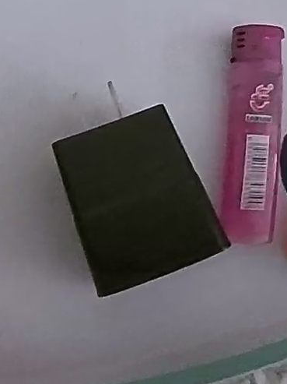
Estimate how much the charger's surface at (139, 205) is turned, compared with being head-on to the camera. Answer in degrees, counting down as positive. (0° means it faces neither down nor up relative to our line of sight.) -3
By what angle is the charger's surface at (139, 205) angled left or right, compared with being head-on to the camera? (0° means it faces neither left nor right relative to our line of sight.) Right by 3 deg.
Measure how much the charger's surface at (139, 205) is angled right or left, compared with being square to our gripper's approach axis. Left by 2 deg.
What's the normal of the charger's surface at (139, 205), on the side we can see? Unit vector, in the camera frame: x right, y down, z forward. [0.06, -0.07, -1.00]
